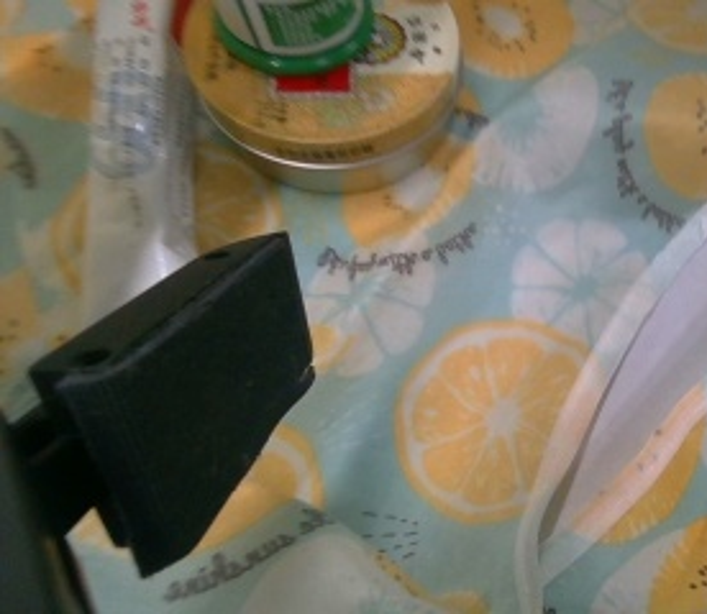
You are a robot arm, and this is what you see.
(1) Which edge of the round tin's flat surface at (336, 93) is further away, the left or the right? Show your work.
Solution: Normal (right, down, forward): [-0.17, -0.34, -0.93]
Result: Left
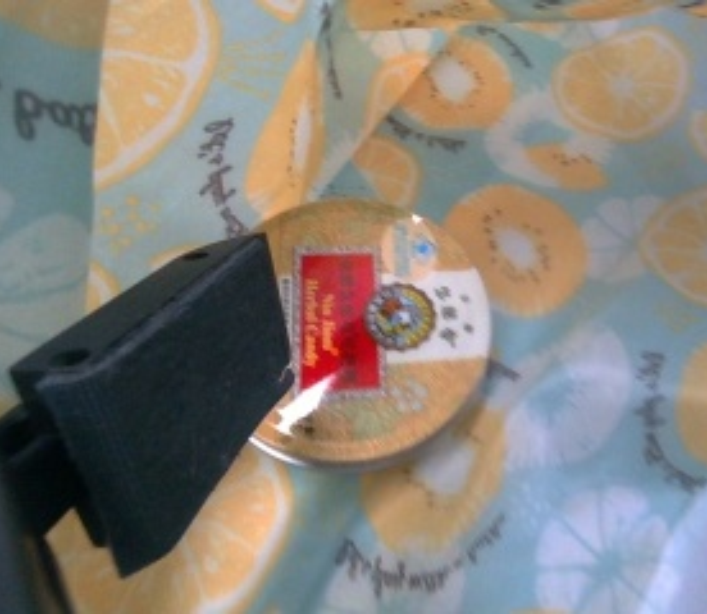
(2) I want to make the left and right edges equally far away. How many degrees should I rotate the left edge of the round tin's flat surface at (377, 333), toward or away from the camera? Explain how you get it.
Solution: Normal (right, down, forward): [-0.04, -0.40, -0.92]
Result: 0°
